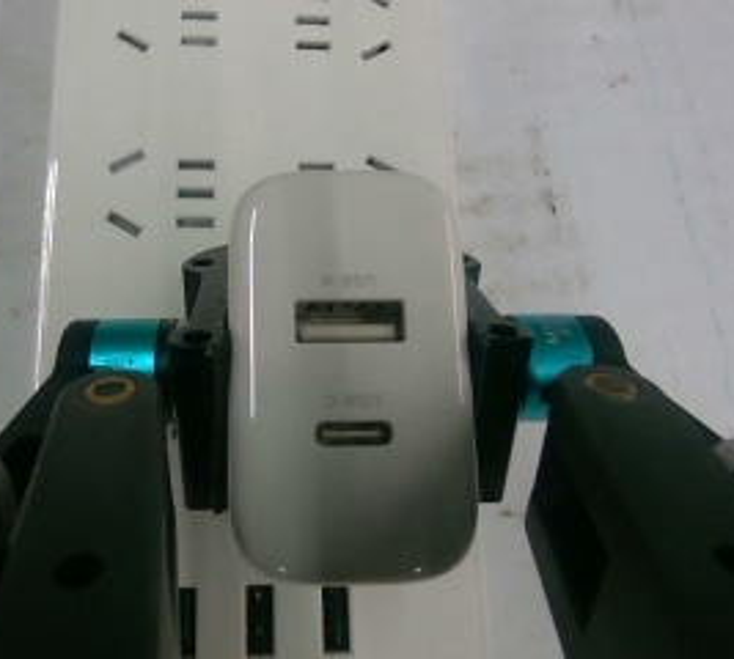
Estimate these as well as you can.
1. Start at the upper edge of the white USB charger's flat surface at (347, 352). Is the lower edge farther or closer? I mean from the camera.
Closer
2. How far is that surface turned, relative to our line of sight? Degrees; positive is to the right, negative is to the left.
6
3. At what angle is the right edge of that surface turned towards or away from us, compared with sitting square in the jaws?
1° towards us
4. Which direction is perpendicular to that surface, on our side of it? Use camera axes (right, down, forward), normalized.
x=0.13, y=-0.19, z=-0.97
